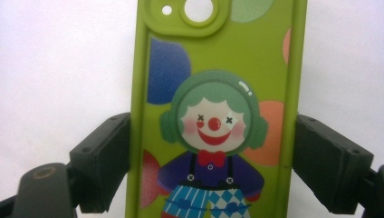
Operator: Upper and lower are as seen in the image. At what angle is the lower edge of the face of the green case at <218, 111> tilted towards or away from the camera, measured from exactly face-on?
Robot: 4° away
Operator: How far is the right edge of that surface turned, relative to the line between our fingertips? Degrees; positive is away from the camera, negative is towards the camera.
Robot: -2
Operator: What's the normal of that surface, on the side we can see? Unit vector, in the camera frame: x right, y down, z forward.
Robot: x=-0.03, y=0.06, z=-1.00
